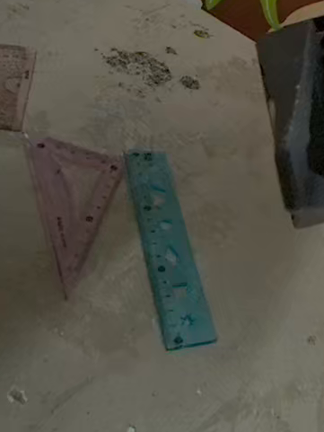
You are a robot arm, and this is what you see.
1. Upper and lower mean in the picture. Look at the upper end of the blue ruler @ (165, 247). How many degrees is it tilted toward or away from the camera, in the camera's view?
41° away
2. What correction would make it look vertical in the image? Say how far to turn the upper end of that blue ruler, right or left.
turn it 14° right
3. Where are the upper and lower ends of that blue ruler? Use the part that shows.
(140, 147) and (192, 353)
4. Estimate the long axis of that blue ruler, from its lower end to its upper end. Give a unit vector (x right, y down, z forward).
[-0.24, -0.70, 0.67]
